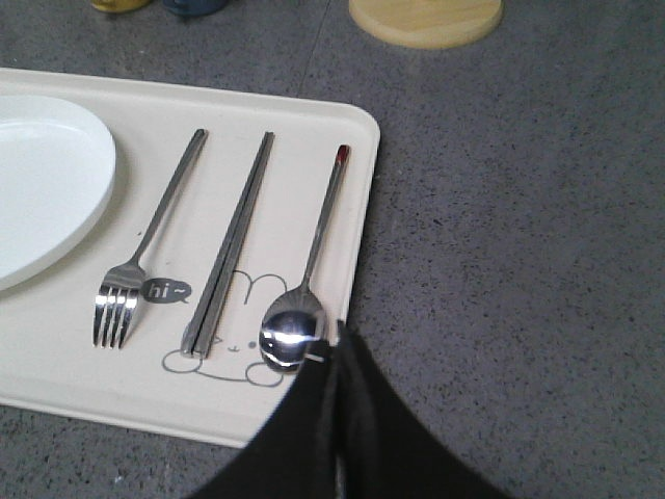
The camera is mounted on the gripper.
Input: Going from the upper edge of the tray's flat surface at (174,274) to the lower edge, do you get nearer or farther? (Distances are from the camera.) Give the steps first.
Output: Normal (right, down, forward): [-0.01, -0.60, -0.80]
Result: Nearer
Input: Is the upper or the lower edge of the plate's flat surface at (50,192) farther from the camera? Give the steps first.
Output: Normal (right, down, forward): [0.04, -0.60, -0.80]
Result: Upper
